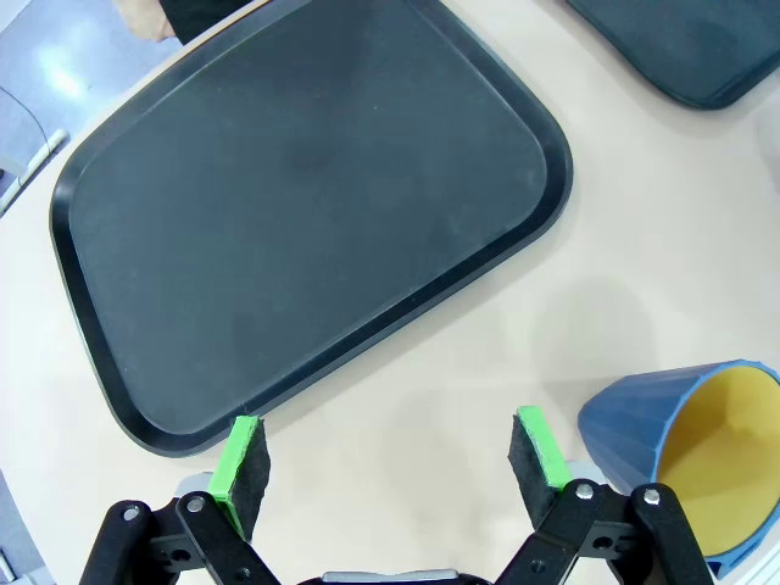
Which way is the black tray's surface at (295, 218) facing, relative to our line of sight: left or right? Left.
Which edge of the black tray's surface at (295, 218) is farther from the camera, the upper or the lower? Upper.
